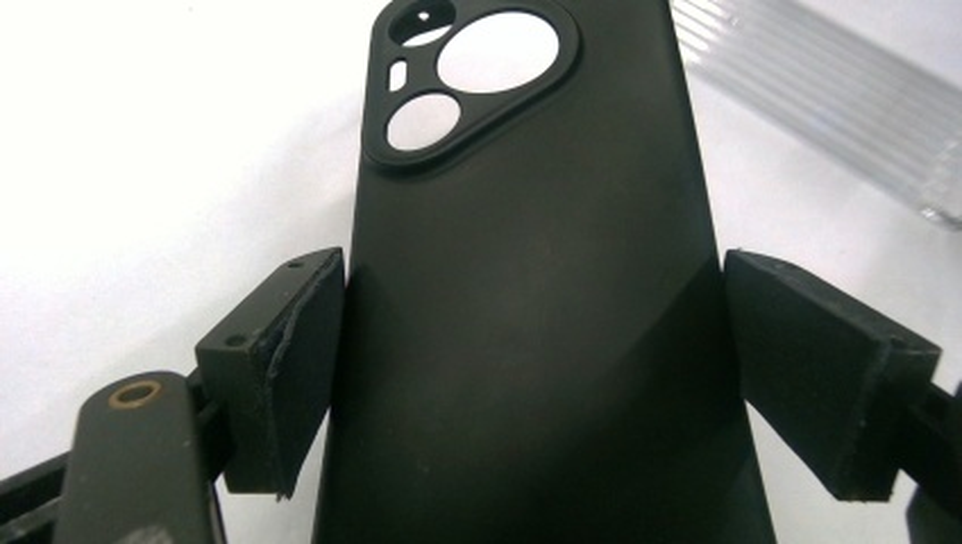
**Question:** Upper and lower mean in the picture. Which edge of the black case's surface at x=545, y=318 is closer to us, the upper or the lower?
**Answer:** lower

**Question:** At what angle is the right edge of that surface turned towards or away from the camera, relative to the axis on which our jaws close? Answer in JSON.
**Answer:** {"direction": "towards", "degrees": 4}

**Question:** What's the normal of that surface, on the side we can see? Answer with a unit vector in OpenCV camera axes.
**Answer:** x=-0.07, y=-0.37, z=-0.93

